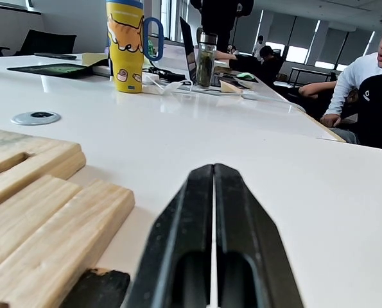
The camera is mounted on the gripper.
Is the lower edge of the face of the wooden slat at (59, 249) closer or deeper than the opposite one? Closer
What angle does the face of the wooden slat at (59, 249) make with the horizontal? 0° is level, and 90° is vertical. 1 degree
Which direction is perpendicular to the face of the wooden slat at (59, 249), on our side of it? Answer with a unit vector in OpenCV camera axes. (0.12, -0.88, -0.47)
